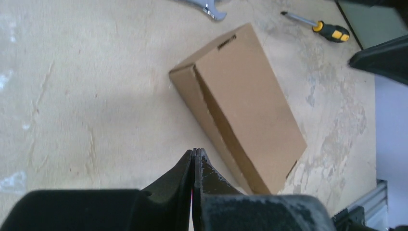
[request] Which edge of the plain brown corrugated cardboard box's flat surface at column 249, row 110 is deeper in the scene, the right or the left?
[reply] The right edge
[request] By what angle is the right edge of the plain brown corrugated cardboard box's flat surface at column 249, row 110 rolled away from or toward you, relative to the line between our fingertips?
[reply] Away from me by 35°
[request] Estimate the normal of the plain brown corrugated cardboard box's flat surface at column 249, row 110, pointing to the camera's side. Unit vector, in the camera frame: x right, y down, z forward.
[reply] (0.57, -0.02, -0.82)
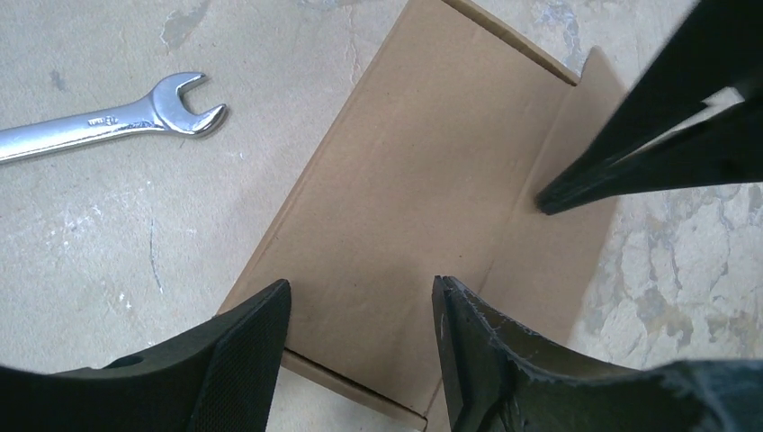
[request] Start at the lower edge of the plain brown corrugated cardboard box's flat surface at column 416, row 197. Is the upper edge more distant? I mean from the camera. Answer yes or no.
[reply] Yes
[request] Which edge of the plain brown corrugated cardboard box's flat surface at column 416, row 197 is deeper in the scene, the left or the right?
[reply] The right edge
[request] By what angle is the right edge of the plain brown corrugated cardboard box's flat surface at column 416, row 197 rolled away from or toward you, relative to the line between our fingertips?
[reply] Away from me by 11°
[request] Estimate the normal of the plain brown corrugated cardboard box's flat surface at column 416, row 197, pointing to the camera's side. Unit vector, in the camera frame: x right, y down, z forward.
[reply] (0.20, -0.12, -0.97)
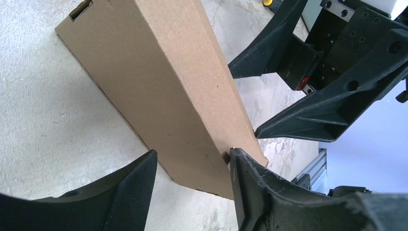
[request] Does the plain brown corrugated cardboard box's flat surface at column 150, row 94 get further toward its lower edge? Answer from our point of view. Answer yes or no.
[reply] Yes
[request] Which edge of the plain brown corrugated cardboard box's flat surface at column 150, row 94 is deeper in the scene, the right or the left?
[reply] The left edge
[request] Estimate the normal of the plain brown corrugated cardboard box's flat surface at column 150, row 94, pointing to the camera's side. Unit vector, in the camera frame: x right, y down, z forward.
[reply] (-0.51, 0.63, -0.59)
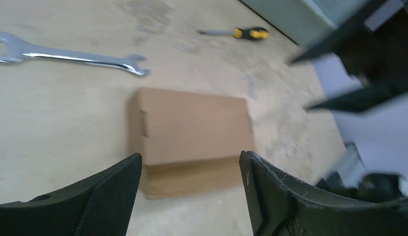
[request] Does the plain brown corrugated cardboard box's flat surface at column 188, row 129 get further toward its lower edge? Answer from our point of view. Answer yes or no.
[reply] No
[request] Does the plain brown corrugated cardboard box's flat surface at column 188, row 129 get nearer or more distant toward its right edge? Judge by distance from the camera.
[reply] More distant
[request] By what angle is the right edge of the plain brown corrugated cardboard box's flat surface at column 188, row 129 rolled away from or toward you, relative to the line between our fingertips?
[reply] Away from me by 35°
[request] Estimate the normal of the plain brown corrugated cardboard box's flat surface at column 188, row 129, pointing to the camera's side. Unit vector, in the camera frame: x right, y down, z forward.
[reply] (0.58, -0.27, -0.77)
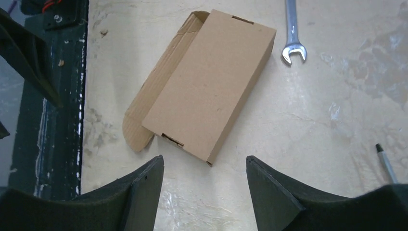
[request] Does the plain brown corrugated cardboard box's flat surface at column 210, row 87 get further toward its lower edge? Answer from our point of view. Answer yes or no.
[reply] No
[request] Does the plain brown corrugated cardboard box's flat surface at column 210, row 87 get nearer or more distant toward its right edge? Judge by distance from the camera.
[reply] Nearer
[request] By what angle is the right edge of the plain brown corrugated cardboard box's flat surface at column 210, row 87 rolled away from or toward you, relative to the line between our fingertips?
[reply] Toward me by 10°
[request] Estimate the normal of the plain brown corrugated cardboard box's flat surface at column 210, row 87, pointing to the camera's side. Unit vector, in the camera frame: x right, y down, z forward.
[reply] (-0.18, -0.31, -0.93)
